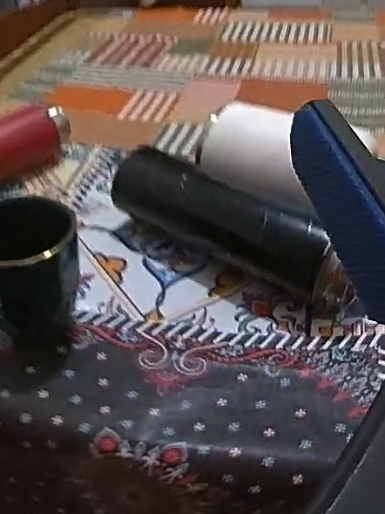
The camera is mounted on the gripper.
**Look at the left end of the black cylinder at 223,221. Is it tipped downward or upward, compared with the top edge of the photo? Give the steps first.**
Ends: left 119,167; right 329,269
Result: Upward.

